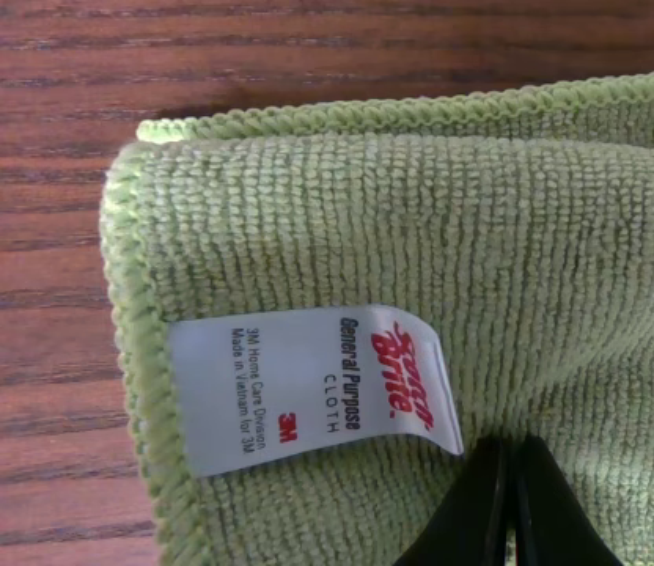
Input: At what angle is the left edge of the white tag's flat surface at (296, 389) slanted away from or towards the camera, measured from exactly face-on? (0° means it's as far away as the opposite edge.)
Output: 14 deg away
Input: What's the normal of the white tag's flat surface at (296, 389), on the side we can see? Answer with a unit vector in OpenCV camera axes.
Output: (-0.20, 0.03, -0.98)
